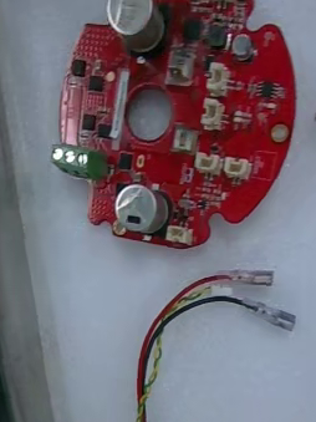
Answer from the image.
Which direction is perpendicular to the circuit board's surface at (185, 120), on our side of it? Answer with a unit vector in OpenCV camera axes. [-0.33, -0.10, -0.94]
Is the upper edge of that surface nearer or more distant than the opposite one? More distant
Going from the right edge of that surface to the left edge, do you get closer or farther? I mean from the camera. Farther
